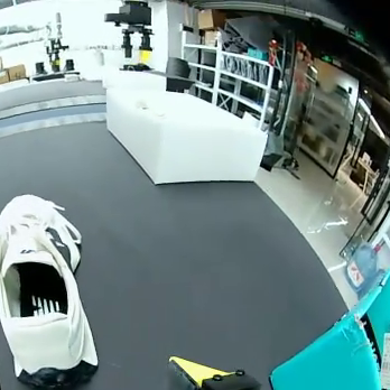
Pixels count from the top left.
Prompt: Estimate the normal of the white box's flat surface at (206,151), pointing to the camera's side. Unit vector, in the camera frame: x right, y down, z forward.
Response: x=0.50, y=0.56, z=-0.66

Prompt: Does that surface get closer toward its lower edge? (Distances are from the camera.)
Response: No.

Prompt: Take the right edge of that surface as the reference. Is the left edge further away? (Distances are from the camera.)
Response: No.

